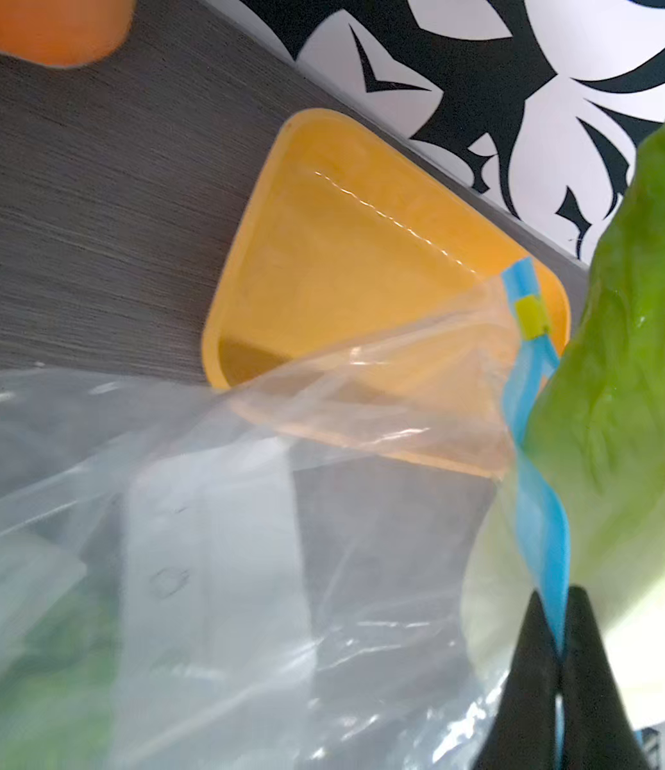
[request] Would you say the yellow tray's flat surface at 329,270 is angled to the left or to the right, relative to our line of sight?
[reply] right
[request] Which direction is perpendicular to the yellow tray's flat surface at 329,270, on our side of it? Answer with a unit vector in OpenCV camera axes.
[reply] [0.40, -0.06, -0.91]
